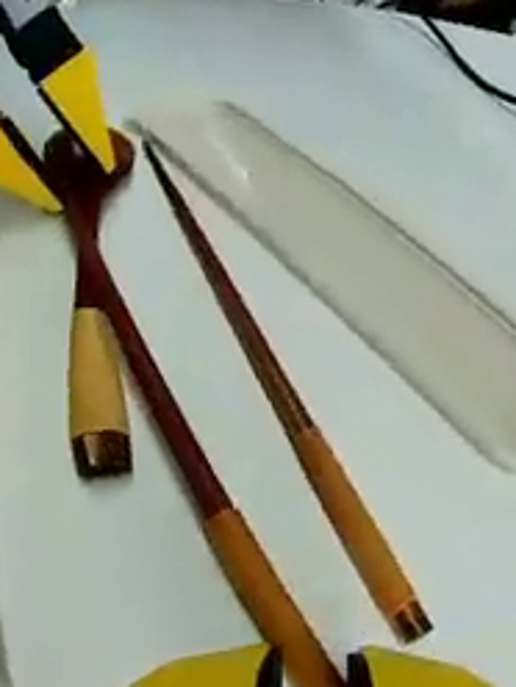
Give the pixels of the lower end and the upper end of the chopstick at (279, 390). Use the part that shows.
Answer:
(420, 638) and (144, 140)
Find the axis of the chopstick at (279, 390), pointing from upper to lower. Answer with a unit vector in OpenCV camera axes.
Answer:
x=0.39, y=0.70, z=-0.60
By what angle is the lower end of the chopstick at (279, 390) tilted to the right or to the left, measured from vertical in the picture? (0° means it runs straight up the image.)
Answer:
To the right by 29 degrees.
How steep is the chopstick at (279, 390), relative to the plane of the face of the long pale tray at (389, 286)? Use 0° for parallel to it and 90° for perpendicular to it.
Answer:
1 degree.
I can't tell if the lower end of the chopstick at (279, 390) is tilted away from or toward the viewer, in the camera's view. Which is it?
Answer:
Toward the viewer.
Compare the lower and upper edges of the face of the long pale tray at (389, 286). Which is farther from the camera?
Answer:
The upper edge.
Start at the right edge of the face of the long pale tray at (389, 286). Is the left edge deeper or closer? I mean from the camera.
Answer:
Closer.
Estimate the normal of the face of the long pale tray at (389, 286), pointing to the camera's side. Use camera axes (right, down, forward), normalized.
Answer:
x=0.13, y=-0.68, z=-0.73
